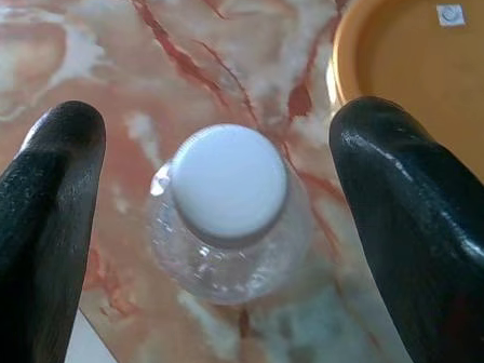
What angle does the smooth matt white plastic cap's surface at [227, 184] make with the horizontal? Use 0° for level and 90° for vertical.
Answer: 2°
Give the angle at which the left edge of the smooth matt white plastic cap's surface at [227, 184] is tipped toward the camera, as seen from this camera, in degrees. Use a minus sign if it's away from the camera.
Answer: 1
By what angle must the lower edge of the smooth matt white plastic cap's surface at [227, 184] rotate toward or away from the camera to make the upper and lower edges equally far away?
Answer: turn it 15° away from the camera
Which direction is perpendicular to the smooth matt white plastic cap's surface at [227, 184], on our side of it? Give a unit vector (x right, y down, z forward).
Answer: [0.05, -0.27, -0.96]
